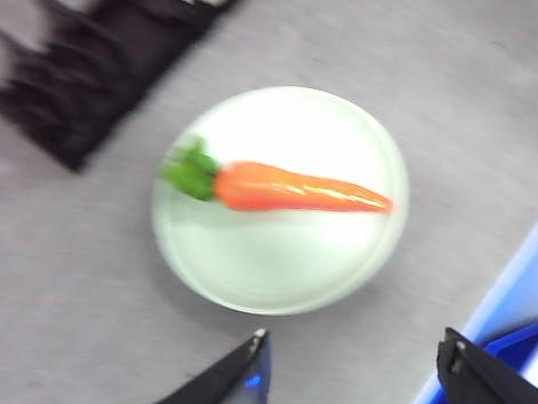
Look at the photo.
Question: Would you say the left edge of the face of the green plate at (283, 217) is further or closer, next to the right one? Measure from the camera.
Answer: further

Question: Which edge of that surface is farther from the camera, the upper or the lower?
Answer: upper

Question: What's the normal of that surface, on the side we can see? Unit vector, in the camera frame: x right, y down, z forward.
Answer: [-0.23, -0.39, -0.89]

